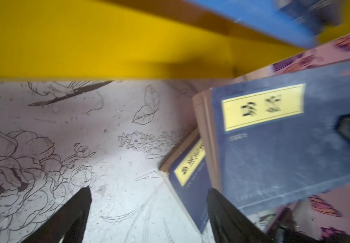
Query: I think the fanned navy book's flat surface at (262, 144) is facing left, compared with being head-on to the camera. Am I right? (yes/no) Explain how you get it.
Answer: Normal (right, down, forward): [0.30, 0.10, -0.95]
Result: no
